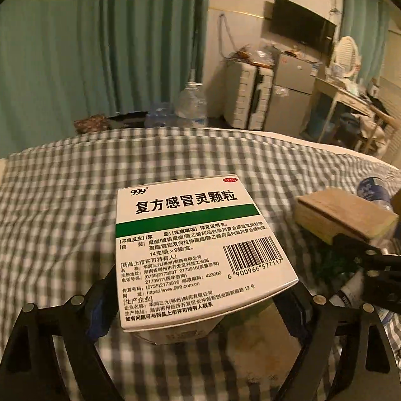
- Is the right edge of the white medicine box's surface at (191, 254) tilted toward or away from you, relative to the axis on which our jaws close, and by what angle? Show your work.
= Normal (right, down, forward): x=0.06, y=-0.70, z=-0.72
Line between the fingertips: x=1.00, y=0.01, z=0.02
Result: 2 deg away.
